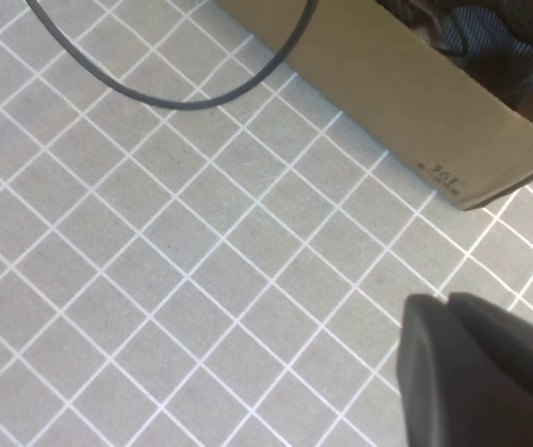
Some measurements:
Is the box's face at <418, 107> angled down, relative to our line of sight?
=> yes
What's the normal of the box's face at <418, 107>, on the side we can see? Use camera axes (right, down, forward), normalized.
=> x=-0.66, y=0.71, z=-0.26
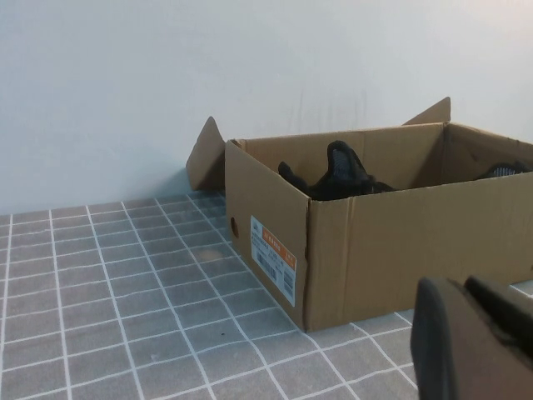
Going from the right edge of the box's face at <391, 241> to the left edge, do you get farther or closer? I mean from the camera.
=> closer
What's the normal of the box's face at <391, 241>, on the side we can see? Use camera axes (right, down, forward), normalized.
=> x=0.38, y=0.37, z=-0.85
